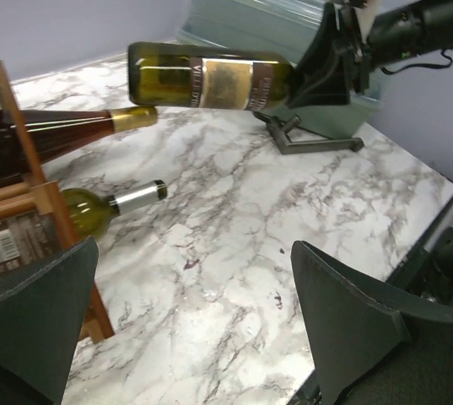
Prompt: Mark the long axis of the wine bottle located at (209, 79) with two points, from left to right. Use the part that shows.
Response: (128, 73) and (290, 85)

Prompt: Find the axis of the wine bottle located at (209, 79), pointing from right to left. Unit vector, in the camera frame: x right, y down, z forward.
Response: x=-0.98, y=-0.02, z=-0.21

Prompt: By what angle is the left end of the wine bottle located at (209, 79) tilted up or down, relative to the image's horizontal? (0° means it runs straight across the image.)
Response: Up by 4°

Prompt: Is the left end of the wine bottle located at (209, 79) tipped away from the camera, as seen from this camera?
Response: No

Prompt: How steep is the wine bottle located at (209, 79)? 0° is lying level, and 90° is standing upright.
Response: 3°

